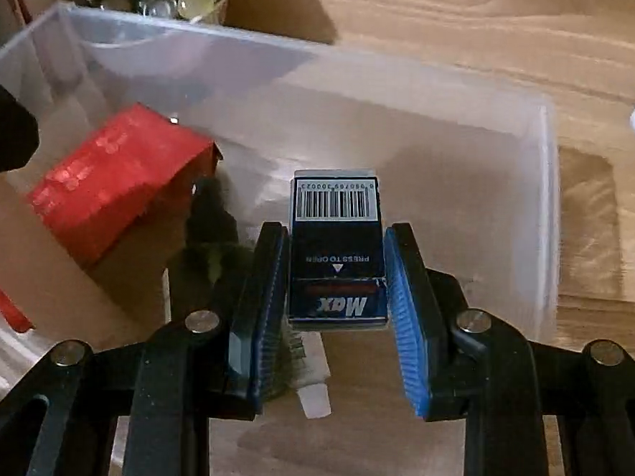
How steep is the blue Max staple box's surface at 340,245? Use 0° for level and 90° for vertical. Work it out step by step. Normal (right, down, forward): x=-0.03, y=-0.45, z=-0.89
Up: x=-0.03, y=-0.51, z=-0.86
Result: 4 degrees
